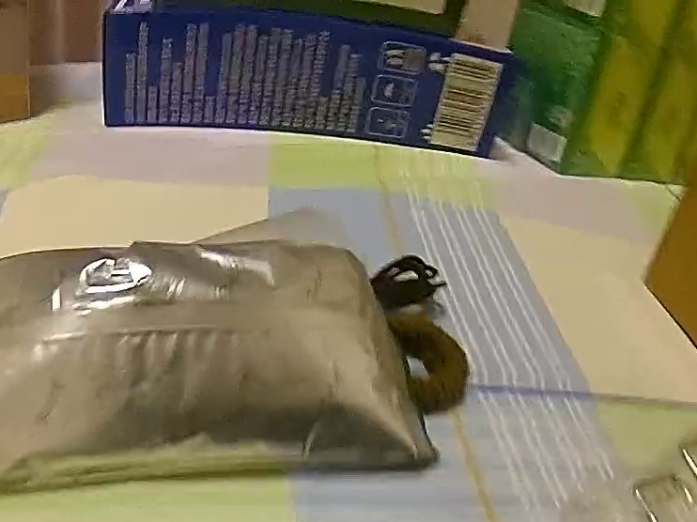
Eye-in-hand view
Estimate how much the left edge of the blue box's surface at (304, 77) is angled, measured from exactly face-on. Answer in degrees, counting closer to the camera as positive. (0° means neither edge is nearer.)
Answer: 7
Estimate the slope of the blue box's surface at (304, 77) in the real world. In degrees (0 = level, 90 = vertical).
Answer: 89 degrees
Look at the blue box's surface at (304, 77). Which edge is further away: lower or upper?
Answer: the lower edge
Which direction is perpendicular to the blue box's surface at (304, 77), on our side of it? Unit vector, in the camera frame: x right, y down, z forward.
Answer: [0.16, 0.51, -0.84]
